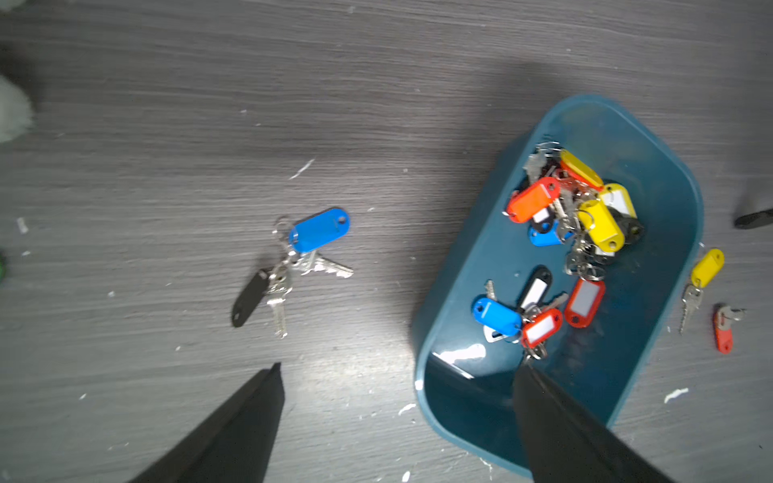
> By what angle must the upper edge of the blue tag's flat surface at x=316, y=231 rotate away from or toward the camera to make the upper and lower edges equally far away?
turn it toward the camera by 3°
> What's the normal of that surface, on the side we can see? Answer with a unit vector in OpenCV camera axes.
[0.16, -0.02, -0.99]
